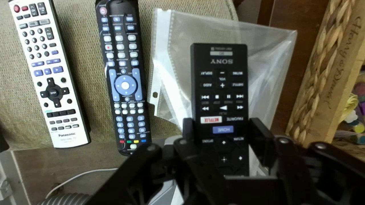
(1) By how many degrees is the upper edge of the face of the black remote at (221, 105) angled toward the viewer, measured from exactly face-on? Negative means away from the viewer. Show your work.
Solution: Normal (right, down, forward): x=0.17, y=0.01, z=-0.99
Result: 1
